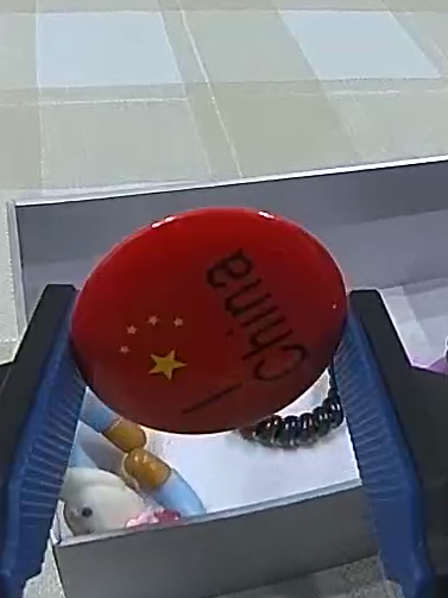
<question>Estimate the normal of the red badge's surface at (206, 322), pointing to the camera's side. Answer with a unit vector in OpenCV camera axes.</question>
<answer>[0.16, 0.55, -0.82]</answer>
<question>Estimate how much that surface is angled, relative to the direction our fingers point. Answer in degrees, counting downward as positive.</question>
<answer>5</answer>
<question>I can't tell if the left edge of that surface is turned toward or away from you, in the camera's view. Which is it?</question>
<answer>Toward.</answer>
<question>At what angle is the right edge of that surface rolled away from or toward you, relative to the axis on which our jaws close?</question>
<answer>Away by 7°.</answer>
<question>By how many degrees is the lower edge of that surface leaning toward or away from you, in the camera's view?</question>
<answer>Away by 35°.</answer>
